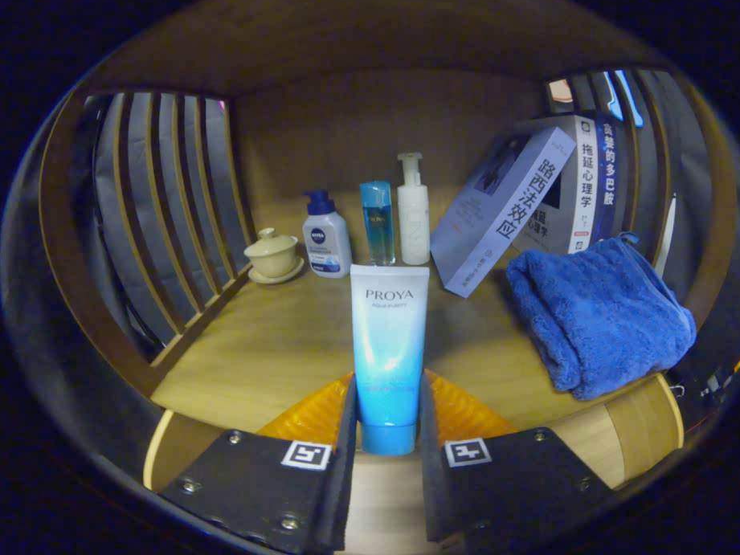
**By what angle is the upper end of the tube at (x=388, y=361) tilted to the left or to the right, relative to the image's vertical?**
To the right by 2°.

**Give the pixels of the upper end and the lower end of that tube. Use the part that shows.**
(x=391, y=266) and (x=385, y=454)

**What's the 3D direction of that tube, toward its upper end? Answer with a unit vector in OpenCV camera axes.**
[0.04, -0.99, 0.13]

